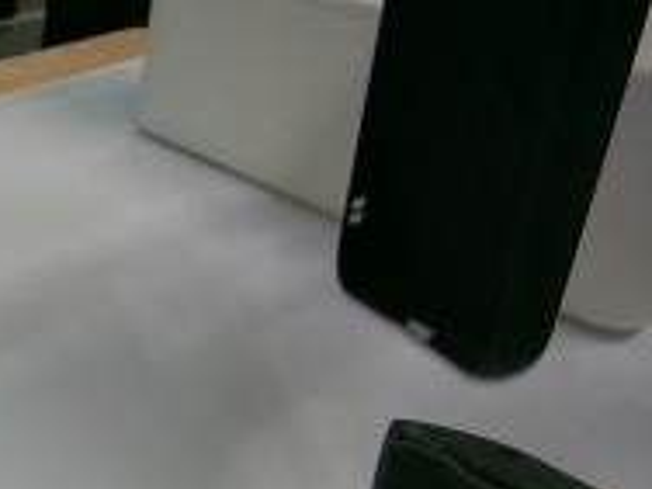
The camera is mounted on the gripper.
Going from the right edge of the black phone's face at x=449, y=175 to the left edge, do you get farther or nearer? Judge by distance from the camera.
farther

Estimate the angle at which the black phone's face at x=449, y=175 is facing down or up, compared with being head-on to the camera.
down by 4 degrees

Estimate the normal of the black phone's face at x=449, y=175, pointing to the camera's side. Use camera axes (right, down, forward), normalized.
x=-0.76, y=0.09, z=-0.65

